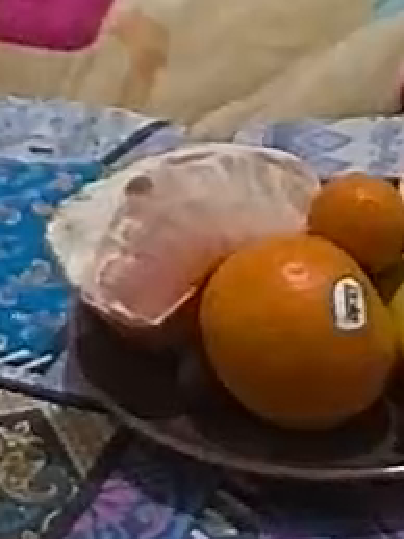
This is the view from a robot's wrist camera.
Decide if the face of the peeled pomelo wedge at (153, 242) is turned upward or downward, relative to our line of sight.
upward
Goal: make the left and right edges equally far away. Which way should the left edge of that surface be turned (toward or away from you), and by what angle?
turn it away from me by 23°
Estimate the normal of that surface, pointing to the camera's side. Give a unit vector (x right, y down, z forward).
(0.37, -0.46, -0.81)
